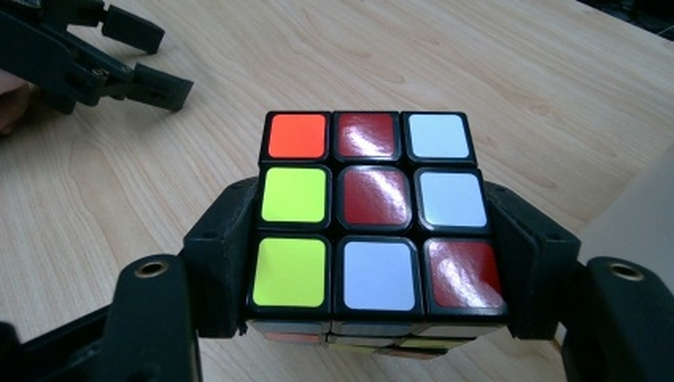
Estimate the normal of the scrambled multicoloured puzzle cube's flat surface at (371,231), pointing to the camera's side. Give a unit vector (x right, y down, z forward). x=-0.01, y=-0.49, z=-0.87
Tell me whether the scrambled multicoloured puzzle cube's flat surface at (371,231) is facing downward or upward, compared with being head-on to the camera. Up
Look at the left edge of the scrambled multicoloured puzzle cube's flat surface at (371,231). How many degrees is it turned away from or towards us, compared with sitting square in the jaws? 1 degree away
